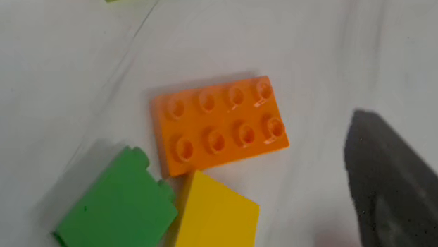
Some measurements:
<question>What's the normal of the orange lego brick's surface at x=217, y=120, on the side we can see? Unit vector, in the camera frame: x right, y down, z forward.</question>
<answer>(0.40, -0.25, -0.88)</answer>
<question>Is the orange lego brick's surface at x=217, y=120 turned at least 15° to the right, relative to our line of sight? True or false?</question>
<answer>True</answer>
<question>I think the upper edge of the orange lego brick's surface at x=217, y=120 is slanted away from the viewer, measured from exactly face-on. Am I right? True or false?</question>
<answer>True</answer>
